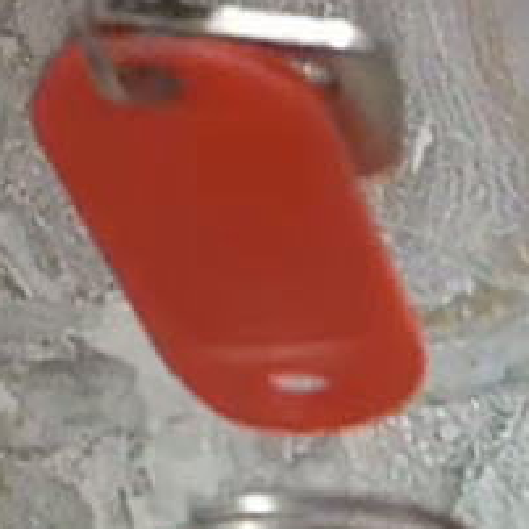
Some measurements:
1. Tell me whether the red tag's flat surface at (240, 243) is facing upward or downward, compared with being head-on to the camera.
Downward.
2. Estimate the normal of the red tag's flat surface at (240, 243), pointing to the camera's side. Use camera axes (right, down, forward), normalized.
x=-0.07, y=0.85, z=-0.52
